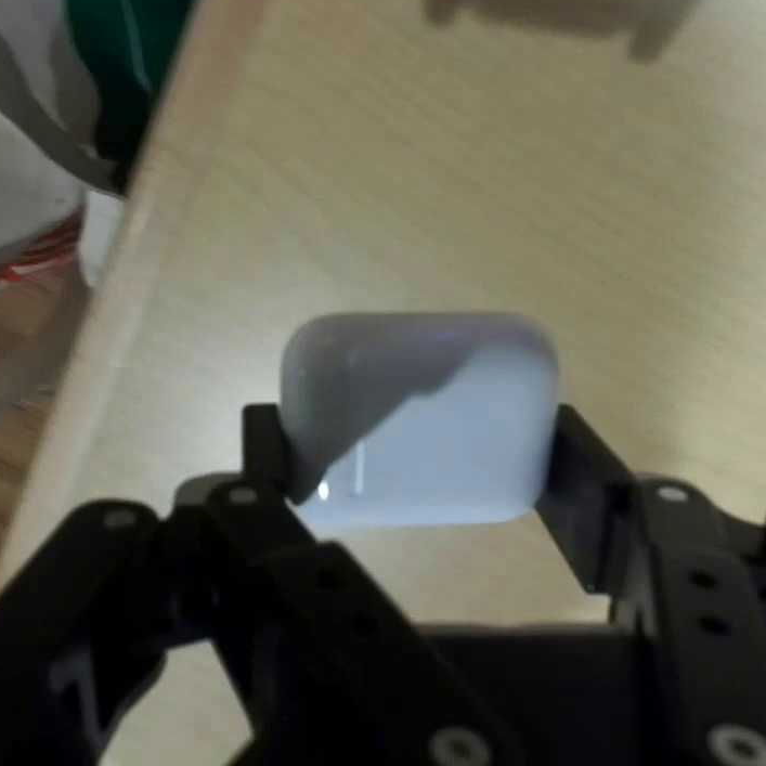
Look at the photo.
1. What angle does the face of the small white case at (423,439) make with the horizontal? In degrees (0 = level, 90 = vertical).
18°
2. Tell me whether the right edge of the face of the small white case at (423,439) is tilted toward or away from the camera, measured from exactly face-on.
away
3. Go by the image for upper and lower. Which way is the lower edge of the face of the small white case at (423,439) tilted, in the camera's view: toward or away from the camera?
away
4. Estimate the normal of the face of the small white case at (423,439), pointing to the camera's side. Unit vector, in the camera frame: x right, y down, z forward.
[0.21, 0.25, -0.95]
